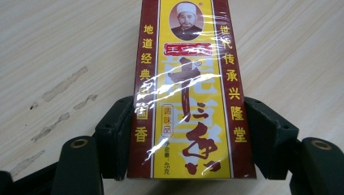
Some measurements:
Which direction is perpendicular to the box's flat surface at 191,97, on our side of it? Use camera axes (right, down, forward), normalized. x=0.00, y=-0.38, z=-0.93
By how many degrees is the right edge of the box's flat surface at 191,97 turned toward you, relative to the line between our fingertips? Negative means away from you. 0
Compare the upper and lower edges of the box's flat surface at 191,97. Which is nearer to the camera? the lower edge
